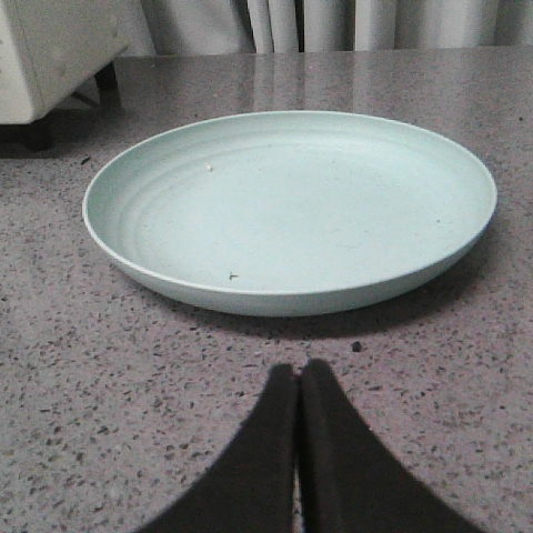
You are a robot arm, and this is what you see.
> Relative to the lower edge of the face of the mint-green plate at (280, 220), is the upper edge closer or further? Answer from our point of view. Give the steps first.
Normal (right, down, forward): [-0.06, -0.81, -0.59]
Result: further
